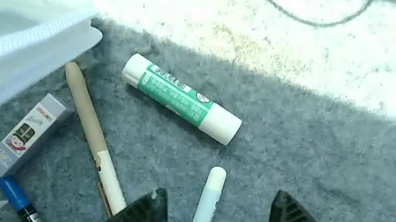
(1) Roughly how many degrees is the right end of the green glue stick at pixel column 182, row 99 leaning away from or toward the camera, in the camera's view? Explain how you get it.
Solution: Ends: right column 234, row 134; left column 127, row 62
Axis, left to right (right, down, forward): (0.83, 0.55, -0.03)
Result: 6° toward
